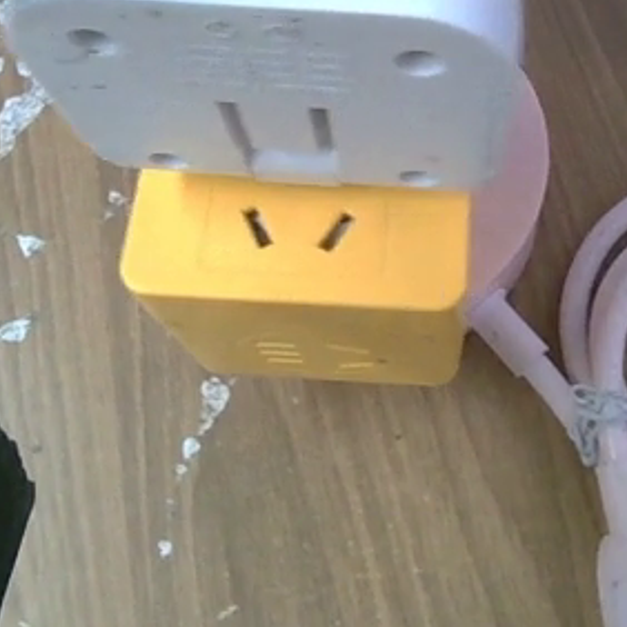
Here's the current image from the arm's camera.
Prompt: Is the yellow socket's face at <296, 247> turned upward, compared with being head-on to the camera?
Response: yes

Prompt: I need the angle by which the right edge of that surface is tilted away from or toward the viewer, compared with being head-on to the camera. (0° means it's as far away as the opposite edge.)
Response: 9° toward

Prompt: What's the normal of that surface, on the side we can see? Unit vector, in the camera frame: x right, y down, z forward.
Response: x=-0.14, y=-0.20, z=-0.97

